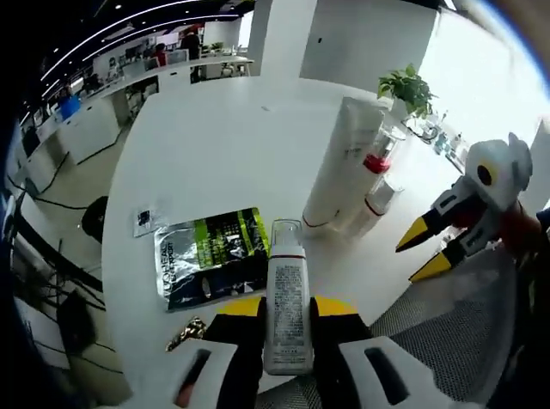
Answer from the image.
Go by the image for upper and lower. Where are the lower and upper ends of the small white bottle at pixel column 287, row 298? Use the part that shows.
column 289, row 375 and column 285, row 219
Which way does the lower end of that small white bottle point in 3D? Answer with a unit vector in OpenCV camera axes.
x=-0.03, y=0.55, z=-0.84
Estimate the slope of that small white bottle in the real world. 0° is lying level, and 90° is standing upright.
17°
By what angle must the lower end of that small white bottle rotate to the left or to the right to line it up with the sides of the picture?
Turn it to the left by 1°
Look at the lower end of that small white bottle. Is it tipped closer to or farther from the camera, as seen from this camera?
Closer to the camera
